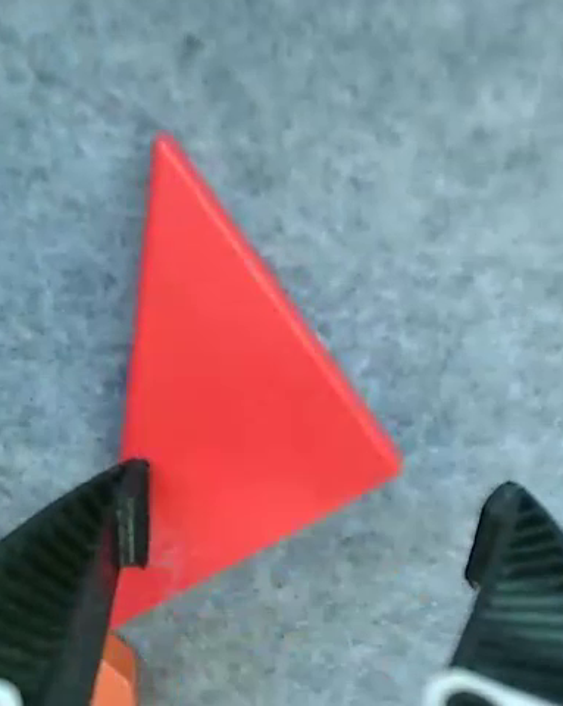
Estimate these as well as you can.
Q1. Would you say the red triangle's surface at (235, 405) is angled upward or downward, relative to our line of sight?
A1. down

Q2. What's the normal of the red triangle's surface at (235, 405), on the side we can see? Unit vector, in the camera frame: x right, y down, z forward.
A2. [-0.02, 0.32, -0.95]

